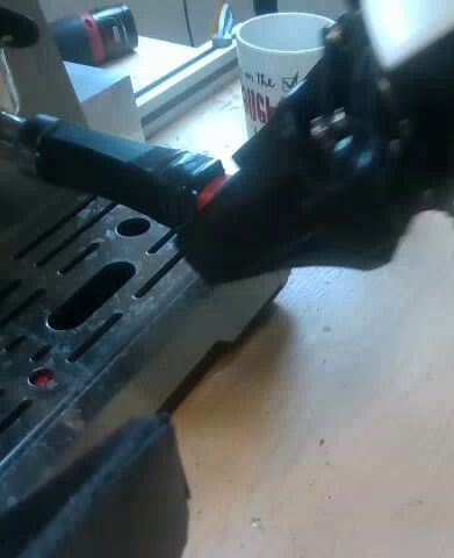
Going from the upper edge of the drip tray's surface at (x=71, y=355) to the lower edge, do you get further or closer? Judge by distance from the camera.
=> closer
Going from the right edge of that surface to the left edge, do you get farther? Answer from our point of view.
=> yes
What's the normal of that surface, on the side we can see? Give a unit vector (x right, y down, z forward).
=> x=-0.11, y=-0.76, z=-0.64
